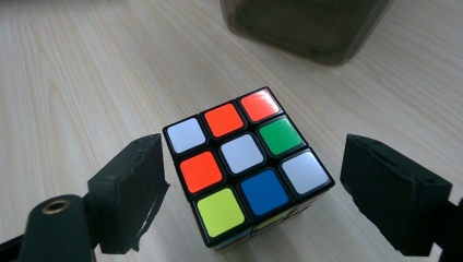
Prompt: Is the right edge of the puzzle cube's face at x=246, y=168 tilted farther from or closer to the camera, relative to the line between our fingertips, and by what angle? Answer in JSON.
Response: {"direction": "closer", "degrees": 3}

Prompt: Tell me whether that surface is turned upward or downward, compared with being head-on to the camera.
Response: Up

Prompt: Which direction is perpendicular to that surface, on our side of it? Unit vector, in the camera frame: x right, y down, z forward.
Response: [-0.04, -0.48, -0.88]

